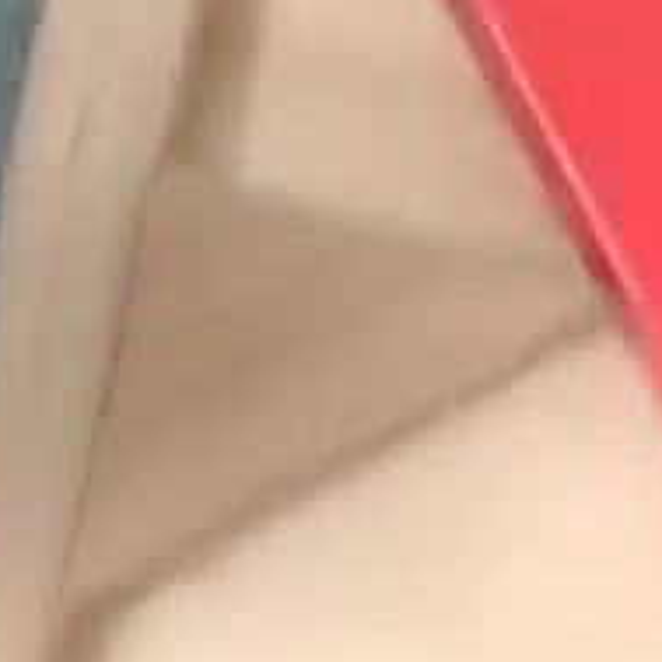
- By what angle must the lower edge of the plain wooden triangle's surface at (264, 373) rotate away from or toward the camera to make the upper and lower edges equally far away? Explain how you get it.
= Normal (right, down, forward): [0.05, -0.13, -0.99]
Result: turn it away from the camera by 6°
